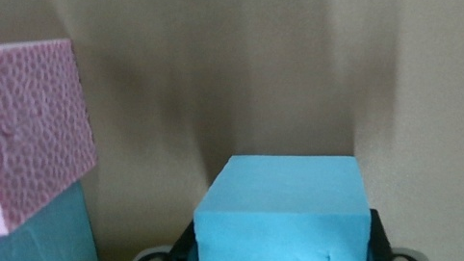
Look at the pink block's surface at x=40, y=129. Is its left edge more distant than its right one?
No.
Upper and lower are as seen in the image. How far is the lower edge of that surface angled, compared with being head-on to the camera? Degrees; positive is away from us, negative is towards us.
-5
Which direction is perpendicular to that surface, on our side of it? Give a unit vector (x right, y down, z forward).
[0.98, -0.07, -0.21]
